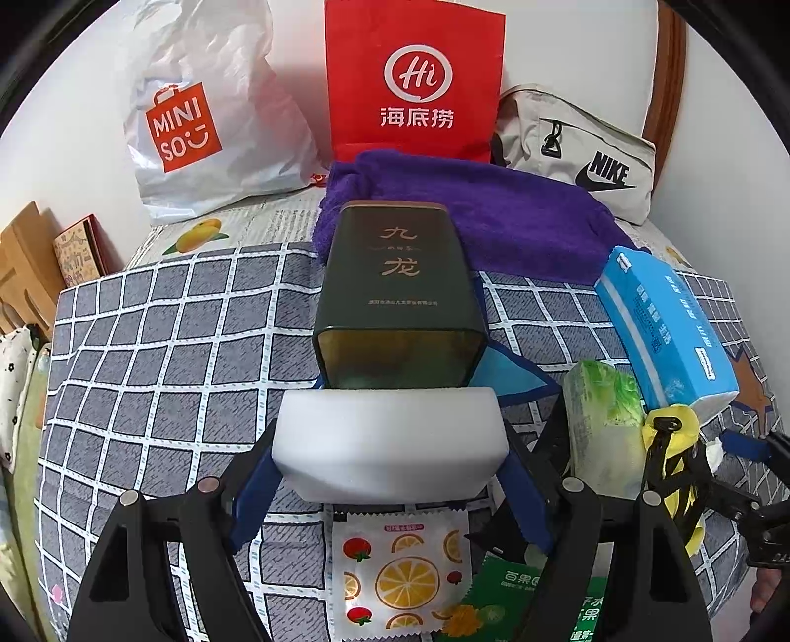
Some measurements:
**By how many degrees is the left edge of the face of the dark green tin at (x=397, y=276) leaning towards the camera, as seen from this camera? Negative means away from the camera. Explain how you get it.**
Normal (right, down, forward): x=0.04, y=-0.65, z=-0.76
Result: 4

